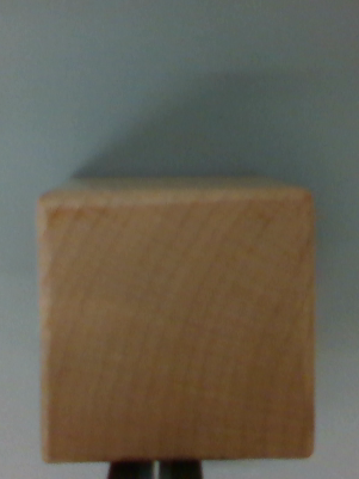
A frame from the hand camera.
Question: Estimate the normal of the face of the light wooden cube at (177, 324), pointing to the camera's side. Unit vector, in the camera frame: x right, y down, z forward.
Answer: [0.04, 0.15, -0.99]

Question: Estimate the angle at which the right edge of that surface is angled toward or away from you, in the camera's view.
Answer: away by 2°

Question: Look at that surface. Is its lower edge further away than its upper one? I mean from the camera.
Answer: yes

